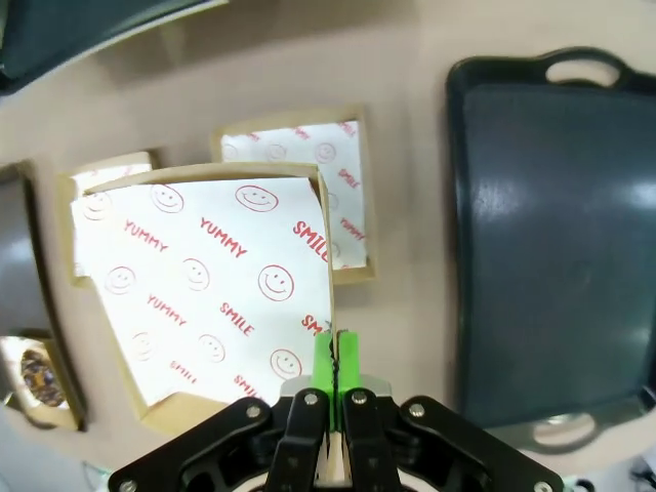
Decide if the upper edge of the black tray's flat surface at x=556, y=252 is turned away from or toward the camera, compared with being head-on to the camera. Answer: Toward.
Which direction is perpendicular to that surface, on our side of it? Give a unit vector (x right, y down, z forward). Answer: x=-0.12, y=0.20, z=-0.97
